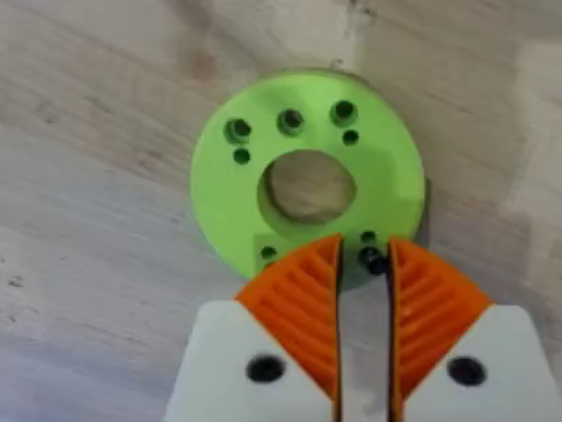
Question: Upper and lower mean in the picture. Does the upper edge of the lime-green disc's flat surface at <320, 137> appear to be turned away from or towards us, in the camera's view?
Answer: Towards.

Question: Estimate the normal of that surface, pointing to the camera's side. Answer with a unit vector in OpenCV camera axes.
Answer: x=-0.11, y=0.36, z=-0.92

